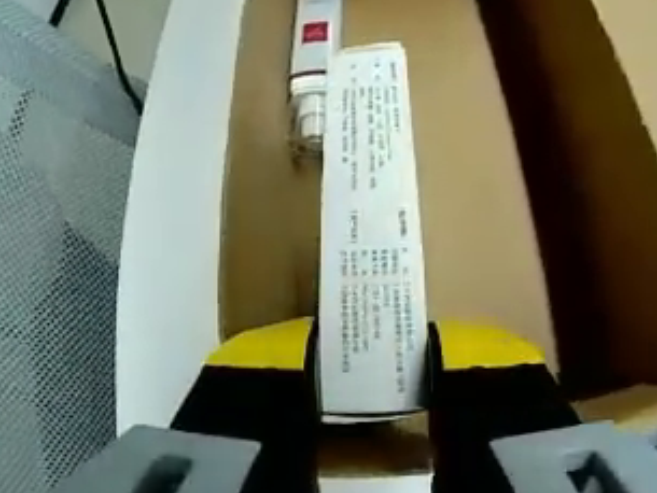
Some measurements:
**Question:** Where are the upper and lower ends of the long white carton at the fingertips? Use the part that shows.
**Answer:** (366, 44) and (381, 416)

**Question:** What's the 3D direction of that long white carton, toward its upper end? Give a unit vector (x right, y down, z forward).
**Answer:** [0.00, -0.97, 0.26]

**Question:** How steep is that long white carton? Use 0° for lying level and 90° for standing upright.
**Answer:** 0°.

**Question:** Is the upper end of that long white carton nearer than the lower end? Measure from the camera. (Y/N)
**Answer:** N

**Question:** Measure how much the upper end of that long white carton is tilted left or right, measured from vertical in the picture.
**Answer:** 2° left.

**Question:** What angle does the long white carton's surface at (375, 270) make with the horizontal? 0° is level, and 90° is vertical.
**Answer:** 4°.

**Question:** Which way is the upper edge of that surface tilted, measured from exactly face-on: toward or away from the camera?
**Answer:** Away from the camera.

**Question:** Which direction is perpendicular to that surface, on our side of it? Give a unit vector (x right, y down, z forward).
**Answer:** [-0.15, -0.28, -0.95]

